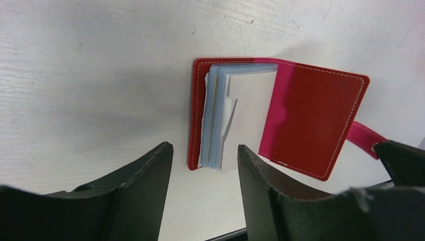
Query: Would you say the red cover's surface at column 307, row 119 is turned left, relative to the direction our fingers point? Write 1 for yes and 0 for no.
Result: 1
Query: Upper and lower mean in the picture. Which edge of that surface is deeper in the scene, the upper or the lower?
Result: The lower edge.
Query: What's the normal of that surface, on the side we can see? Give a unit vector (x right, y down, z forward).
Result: x=-0.45, y=0.24, z=-0.86
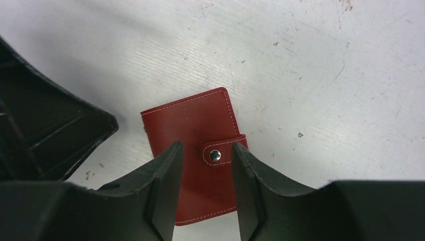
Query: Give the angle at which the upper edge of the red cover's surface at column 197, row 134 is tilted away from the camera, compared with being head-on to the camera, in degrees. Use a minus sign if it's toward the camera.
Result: -8
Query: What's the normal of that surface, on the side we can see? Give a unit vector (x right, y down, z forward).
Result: x=0.02, y=0.07, z=-1.00
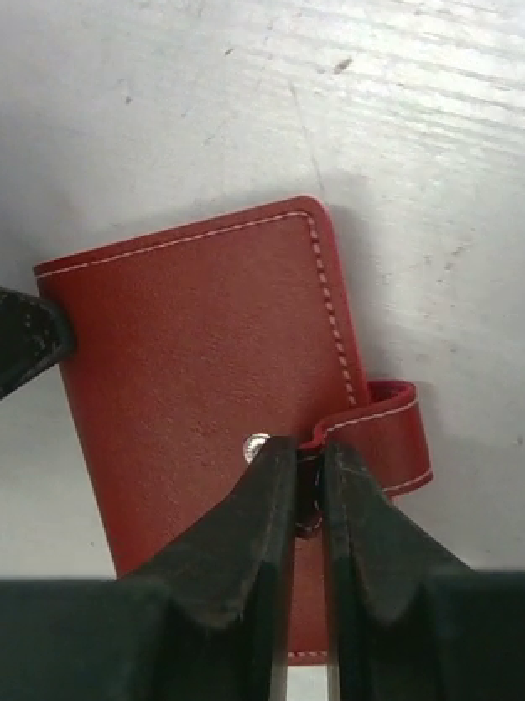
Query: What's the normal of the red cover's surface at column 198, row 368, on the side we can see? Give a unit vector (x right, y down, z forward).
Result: x=-0.35, y=0.26, z=-0.90
